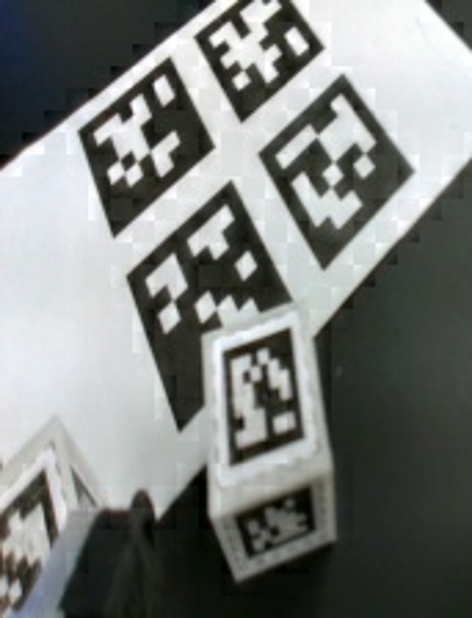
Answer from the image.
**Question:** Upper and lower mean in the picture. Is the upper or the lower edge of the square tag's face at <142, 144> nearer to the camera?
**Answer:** Lower.

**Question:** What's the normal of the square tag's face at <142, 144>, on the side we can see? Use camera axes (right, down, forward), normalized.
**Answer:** x=-0.21, y=-0.58, z=-0.78

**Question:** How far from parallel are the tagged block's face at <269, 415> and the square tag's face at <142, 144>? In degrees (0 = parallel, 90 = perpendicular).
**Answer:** 1 degree.

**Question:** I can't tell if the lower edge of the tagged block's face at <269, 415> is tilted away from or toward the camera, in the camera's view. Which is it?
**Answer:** Toward.

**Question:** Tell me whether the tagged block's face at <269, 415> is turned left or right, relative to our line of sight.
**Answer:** Left.

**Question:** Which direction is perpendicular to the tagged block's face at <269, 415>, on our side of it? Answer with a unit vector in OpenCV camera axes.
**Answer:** x=-0.21, y=-0.59, z=-0.78

